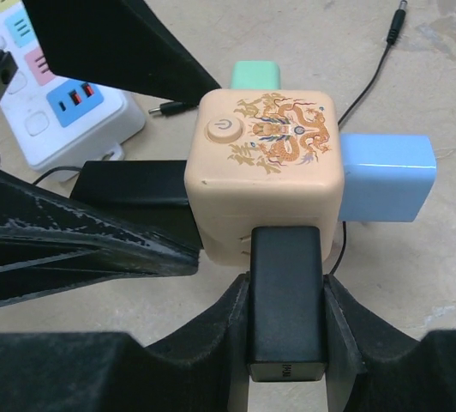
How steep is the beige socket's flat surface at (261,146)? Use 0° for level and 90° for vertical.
20°
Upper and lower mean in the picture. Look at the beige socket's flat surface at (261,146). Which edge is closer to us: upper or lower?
the lower edge
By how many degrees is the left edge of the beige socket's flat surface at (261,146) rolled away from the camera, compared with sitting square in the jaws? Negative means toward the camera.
-1
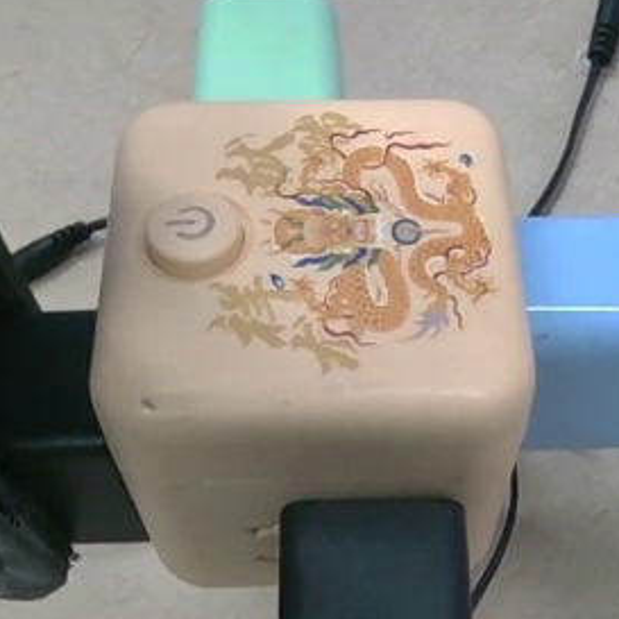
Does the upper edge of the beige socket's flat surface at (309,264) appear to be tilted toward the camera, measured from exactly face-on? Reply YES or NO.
NO
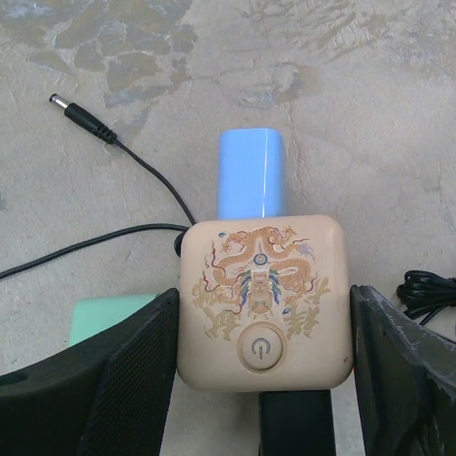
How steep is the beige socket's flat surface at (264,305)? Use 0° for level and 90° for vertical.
18°
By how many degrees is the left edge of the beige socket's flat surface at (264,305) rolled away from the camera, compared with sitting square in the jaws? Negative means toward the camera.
4
